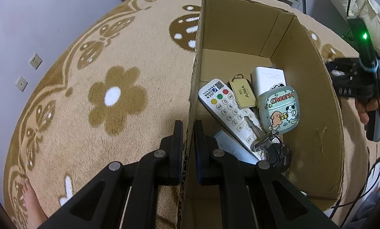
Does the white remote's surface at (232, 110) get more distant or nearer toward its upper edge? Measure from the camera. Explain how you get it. Normal (right, down, forward): x=0.07, y=-0.31, z=-0.95
Result: more distant
